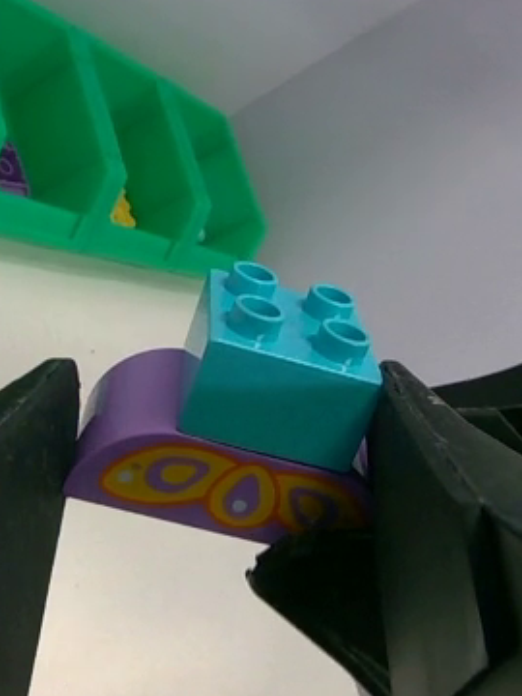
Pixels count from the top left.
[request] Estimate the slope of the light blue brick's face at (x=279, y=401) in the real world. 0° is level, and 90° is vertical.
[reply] 76°
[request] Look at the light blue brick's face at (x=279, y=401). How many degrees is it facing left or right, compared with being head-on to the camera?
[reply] right by 4°
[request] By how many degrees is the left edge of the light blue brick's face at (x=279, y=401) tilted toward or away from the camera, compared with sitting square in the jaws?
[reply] toward by 1°
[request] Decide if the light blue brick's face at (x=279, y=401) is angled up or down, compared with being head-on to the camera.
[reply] down
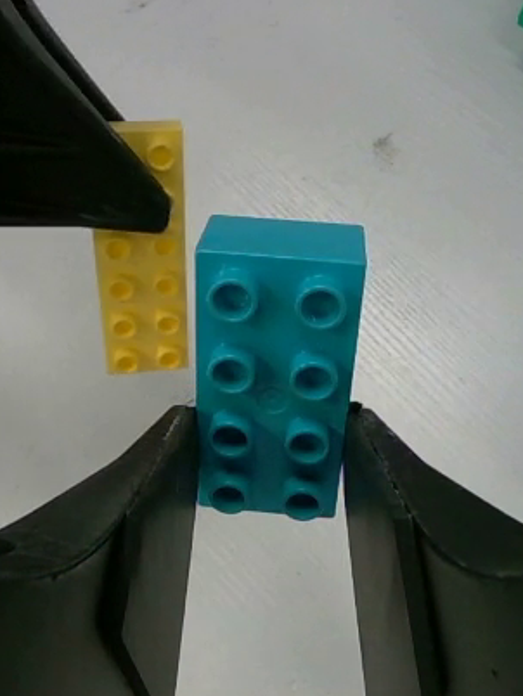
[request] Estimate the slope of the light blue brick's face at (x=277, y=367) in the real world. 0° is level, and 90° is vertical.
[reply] 42°
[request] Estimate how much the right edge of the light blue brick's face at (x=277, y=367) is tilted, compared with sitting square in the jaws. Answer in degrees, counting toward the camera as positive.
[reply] 4
